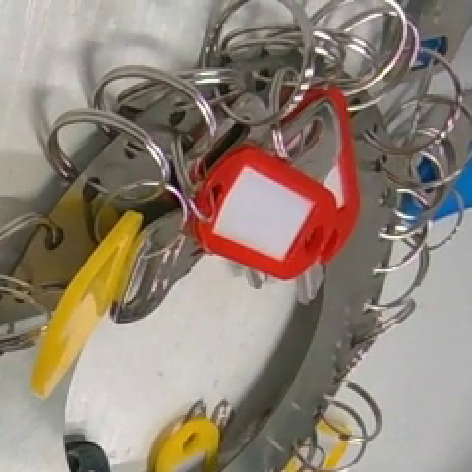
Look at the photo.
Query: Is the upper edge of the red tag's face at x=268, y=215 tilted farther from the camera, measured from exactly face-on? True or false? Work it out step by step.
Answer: Normal (right, down, forward): [0.69, 0.39, -0.61]
Result: False
